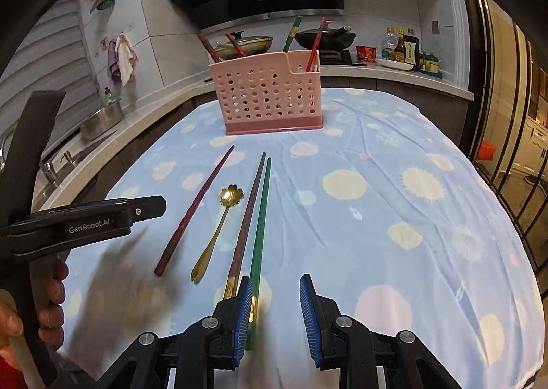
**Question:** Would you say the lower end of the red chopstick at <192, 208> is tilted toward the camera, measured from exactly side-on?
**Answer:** Yes

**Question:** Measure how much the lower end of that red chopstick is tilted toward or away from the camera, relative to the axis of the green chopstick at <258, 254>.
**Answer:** 7° away

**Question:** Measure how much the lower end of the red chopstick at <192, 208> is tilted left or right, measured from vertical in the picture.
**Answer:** 31° left

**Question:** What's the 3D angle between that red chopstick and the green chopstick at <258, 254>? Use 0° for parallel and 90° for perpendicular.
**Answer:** 9°

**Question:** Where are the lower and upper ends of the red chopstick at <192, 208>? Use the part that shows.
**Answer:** <157, 275> and <234, 145>

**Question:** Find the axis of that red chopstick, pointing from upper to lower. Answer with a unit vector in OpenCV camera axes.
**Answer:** [-0.19, 0.65, -0.74]

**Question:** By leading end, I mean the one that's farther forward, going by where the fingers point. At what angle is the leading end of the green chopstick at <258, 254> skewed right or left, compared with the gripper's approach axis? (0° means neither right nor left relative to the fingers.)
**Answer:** 2° right

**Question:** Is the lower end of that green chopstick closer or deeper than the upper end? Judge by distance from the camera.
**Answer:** Closer

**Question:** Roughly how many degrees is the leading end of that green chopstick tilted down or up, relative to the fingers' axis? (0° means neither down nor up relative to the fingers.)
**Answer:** 34° up

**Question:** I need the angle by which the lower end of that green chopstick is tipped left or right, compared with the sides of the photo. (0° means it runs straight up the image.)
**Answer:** 5° left

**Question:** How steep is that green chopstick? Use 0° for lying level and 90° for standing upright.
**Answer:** 1°

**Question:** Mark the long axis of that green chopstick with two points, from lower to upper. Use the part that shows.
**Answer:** <250, 350> and <268, 157>

